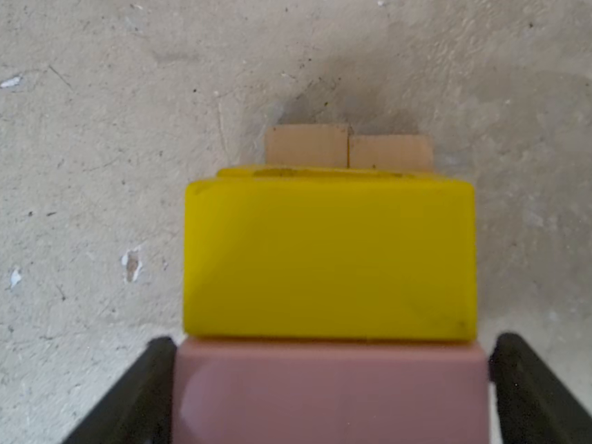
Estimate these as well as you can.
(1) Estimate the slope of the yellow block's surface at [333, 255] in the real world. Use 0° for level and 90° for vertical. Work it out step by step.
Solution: Normal (right, down, forward): [-0.09, 0.10, -0.99]
Up: [-0.10, 0.14, -0.99]
Result: 2°.
